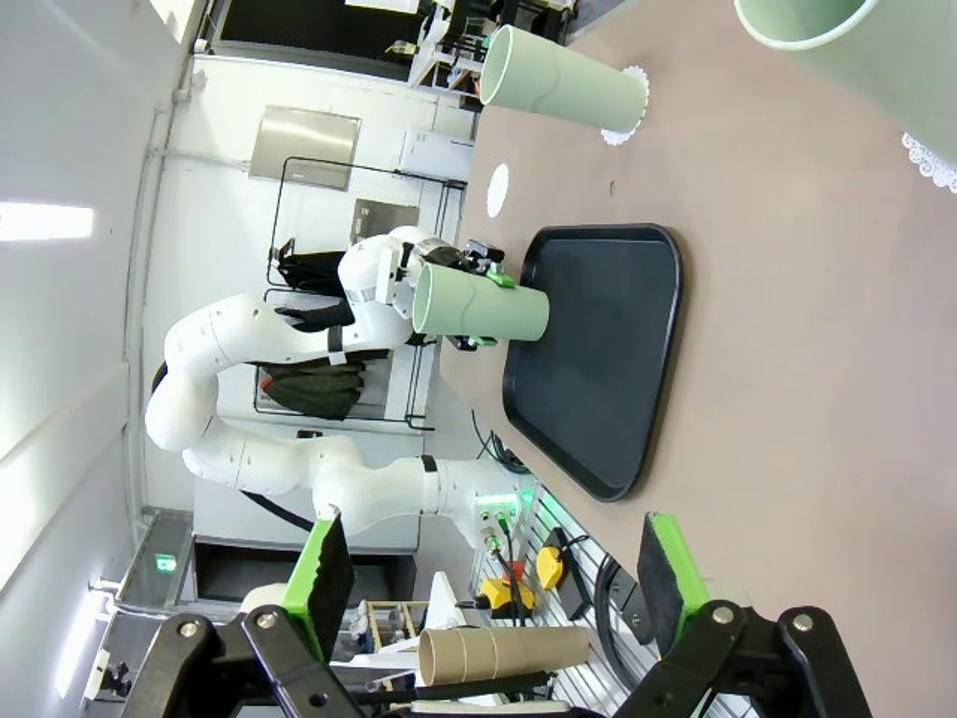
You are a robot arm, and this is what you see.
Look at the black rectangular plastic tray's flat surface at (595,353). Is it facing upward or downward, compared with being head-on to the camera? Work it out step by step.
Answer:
Normal (right, down, forward): (-0.94, -0.10, -0.33)
Result: upward
